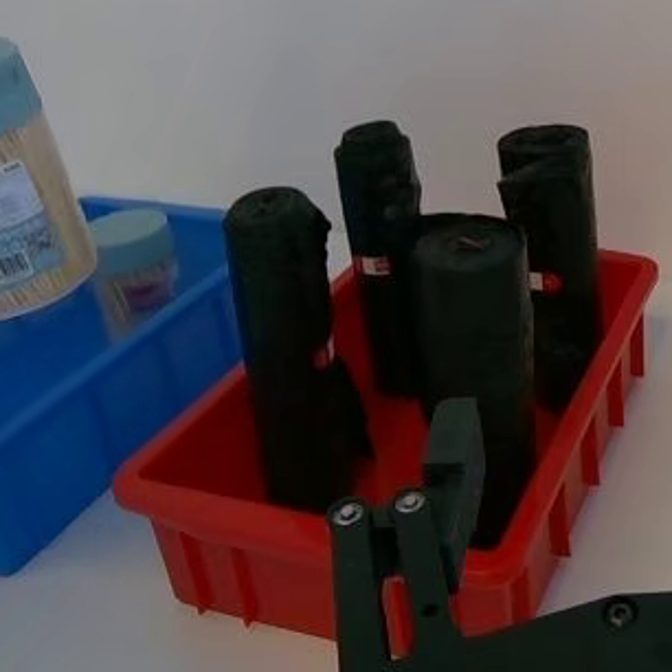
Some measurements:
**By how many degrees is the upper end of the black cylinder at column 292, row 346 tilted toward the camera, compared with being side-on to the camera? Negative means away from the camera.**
35

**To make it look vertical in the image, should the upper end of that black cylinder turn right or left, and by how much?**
Turn it right by 9°

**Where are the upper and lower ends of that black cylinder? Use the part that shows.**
column 268, row 188 and column 318, row 512

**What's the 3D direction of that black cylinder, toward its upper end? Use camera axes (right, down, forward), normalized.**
[-0.13, -0.82, -0.55]

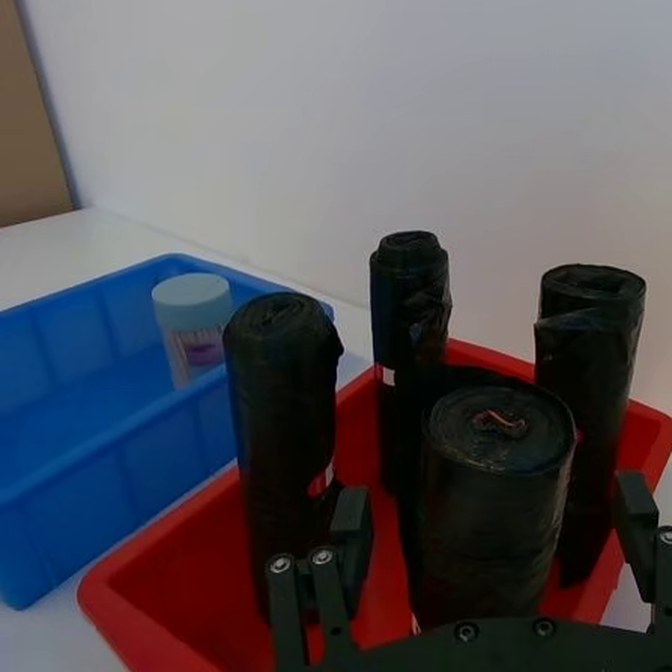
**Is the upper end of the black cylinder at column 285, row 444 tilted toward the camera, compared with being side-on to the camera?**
Yes

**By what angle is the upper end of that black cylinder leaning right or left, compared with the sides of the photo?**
Left by 2°

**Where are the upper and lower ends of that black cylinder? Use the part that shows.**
column 280, row 293 and column 291, row 609

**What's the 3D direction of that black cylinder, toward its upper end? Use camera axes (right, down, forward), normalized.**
[0.01, -0.87, -0.49]

